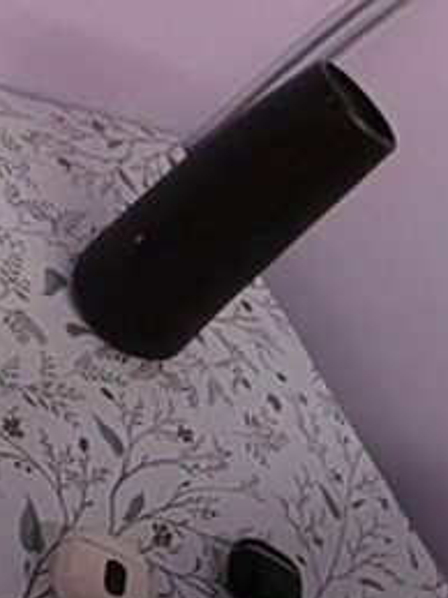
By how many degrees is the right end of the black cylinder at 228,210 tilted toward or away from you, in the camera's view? Toward by 19°.
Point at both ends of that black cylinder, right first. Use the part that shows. 364,93 and 101,336
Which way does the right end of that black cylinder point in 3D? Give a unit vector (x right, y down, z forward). [0.68, -0.62, -0.39]
